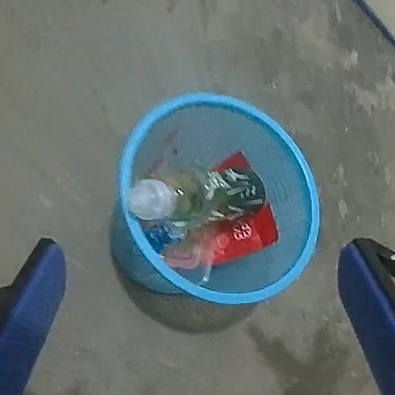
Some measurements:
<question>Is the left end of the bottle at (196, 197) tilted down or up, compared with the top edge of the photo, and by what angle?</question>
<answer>4° down</answer>
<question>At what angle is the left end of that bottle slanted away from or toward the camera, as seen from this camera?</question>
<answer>47° toward</answer>
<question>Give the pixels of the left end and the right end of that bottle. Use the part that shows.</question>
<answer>(126, 201) and (265, 192)</answer>
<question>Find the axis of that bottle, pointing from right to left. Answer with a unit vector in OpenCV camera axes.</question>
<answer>(-0.69, 0.04, -0.72)</answer>
